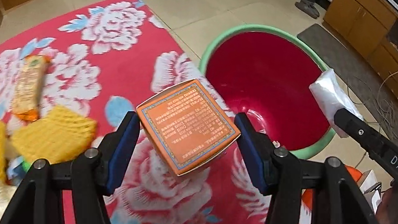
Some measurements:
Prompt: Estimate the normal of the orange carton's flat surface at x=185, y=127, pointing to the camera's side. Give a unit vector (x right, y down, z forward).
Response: [0.08, -0.44, -0.90]

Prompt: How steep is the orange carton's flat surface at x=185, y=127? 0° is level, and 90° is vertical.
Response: 4 deg

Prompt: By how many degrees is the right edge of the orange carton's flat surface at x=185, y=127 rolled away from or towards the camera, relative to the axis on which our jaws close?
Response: away by 1 deg

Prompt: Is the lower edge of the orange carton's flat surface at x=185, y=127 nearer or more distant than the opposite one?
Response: nearer

